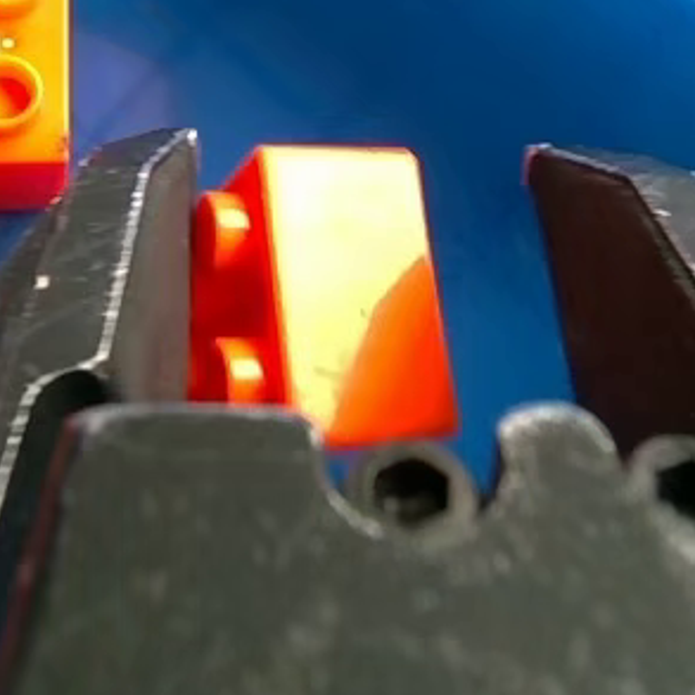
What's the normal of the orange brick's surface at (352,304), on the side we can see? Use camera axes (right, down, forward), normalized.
[0.36, -0.19, -0.91]

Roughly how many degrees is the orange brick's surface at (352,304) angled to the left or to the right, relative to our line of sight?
right by 22°

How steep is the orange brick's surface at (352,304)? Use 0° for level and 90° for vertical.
26°

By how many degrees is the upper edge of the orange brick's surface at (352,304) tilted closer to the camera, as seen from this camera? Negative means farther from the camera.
-14

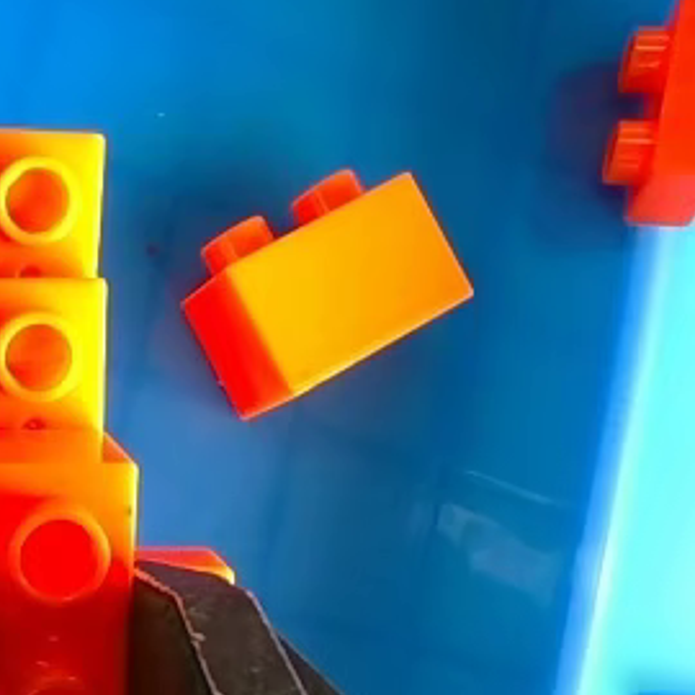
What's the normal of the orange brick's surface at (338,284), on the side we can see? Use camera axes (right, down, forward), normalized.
[0.55, -0.27, -0.79]

